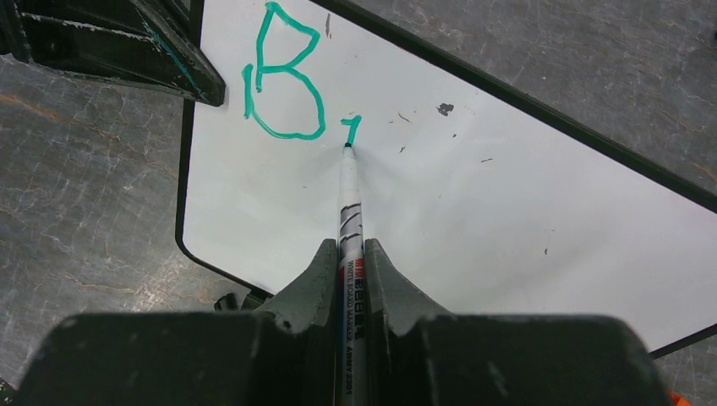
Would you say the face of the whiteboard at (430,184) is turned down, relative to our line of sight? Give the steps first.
Normal (right, down, forward): (-0.24, 0.60, -0.76)
Result: yes
